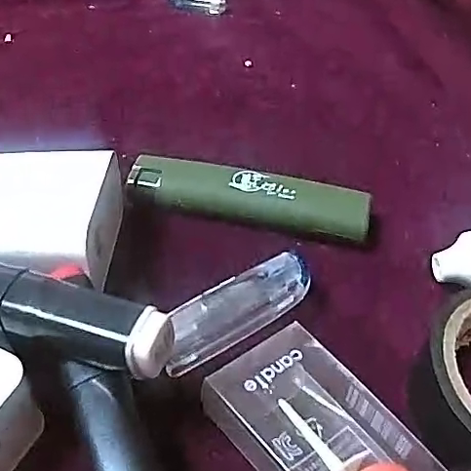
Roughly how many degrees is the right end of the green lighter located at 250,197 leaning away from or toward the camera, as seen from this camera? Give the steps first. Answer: Ends: right 372,224; left 126,176
Axis, left to right (right, down, forward): x=0.97, y=0.19, z=-0.16
Result: 9 deg toward the camera
